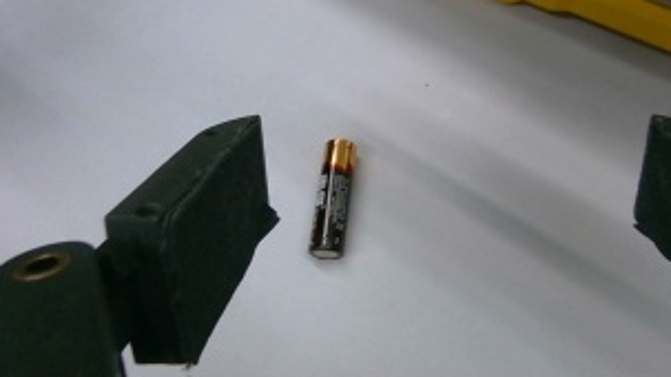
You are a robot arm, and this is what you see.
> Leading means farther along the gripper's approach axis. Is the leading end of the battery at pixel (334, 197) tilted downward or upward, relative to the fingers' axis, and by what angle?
up by 38°
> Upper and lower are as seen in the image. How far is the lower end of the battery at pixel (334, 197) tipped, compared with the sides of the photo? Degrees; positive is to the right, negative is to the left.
-8
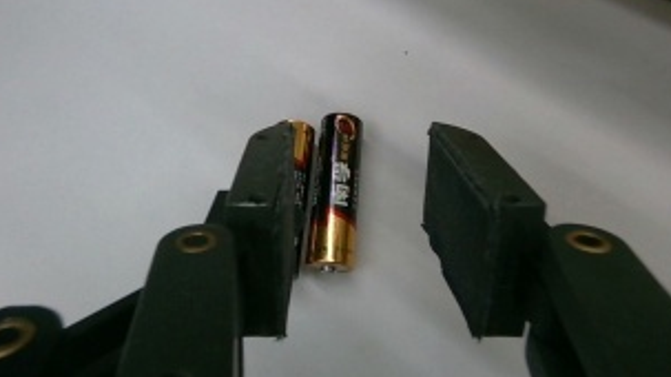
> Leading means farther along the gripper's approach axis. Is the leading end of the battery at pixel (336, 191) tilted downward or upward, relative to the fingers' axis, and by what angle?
up by 48°
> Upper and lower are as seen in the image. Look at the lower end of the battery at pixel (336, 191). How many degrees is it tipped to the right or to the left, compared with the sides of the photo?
left by 4°
